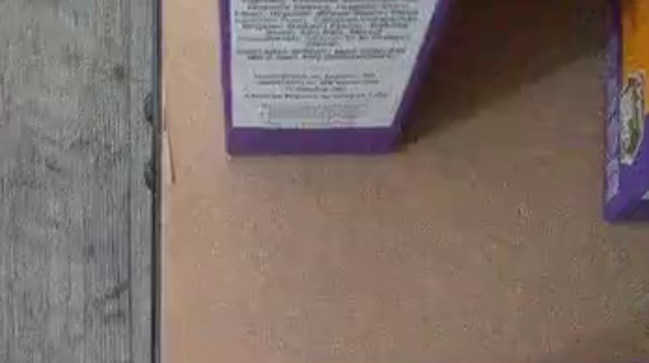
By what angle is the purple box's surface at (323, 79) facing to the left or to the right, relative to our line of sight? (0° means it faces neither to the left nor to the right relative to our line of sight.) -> to the right by 2 deg
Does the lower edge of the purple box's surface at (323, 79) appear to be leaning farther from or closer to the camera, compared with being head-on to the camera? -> farther from the camera
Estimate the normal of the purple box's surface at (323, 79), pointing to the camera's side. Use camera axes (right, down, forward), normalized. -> x=0.01, y=0.95, z=-0.30
